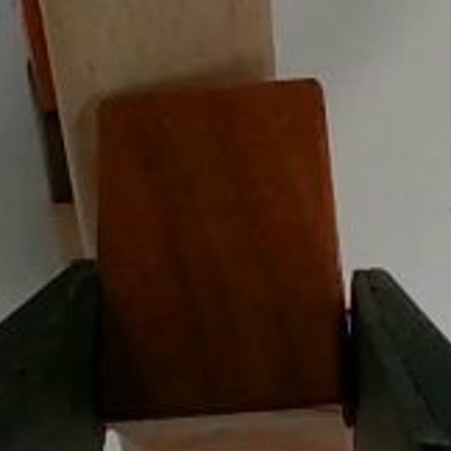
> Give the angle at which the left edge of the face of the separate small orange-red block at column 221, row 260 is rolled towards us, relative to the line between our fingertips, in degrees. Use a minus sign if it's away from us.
-2
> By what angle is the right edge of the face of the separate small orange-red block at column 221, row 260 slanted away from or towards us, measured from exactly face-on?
towards by 5 degrees
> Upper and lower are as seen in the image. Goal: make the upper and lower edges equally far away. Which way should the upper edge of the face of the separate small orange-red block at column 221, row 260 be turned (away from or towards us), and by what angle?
turn it towards us by 8 degrees
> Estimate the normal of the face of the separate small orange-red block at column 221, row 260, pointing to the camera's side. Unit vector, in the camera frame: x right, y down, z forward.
x=-0.08, y=-0.16, z=-0.98
